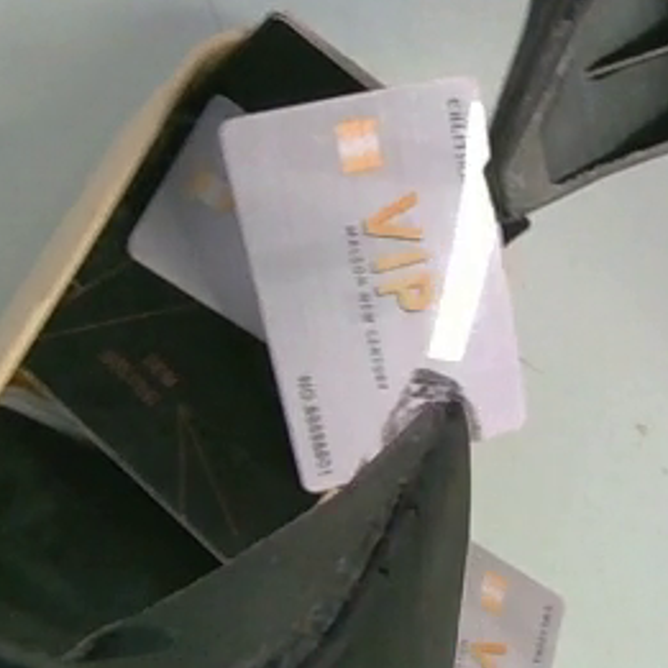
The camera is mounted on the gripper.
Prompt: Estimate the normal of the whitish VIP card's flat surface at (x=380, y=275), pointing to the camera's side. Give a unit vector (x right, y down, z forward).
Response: (0.24, 0.31, -0.92)

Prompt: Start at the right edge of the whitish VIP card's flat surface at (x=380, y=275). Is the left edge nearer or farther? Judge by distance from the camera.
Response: Nearer.

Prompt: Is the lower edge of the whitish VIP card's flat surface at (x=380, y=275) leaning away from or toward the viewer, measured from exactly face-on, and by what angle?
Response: Away by 16 degrees.

